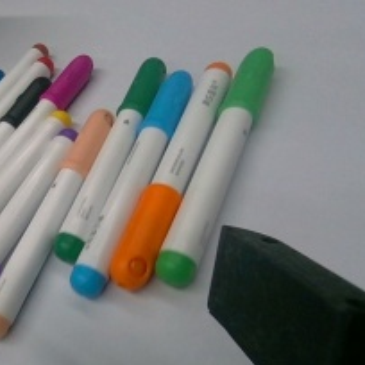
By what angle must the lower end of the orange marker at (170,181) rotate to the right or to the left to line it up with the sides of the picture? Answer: Turn it to the right by 25 degrees.
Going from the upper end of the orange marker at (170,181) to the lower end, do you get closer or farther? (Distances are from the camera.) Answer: Closer.
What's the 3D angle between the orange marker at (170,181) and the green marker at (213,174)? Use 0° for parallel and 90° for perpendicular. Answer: 3 degrees.
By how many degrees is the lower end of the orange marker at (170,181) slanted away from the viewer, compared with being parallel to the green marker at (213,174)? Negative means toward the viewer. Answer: -3
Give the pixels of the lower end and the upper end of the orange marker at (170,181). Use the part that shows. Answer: (120,286) and (225,63)
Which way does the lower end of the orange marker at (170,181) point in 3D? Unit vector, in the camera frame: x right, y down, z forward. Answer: [-0.30, 0.73, -0.62]
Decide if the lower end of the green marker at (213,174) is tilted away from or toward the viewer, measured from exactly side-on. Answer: Toward the viewer.
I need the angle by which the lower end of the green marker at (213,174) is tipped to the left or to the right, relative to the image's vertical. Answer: To the left by 23 degrees.
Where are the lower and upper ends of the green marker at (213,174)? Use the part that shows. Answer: (167,283) and (265,48)
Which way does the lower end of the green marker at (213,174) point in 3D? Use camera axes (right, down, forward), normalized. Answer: [-0.31, 0.75, -0.58]
